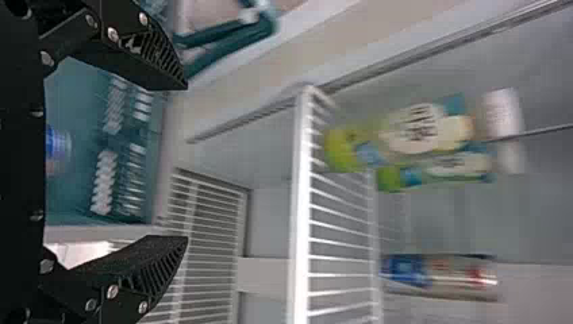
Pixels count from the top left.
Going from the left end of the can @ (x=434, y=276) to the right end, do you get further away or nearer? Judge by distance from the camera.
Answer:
Nearer
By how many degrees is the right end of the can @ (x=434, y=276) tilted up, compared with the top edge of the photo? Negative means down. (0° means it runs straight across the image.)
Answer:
-5
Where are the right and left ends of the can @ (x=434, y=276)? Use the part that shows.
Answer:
(x=498, y=282) and (x=380, y=271)
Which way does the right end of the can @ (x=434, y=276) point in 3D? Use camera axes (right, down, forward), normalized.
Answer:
(0.79, -0.13, -0.60)
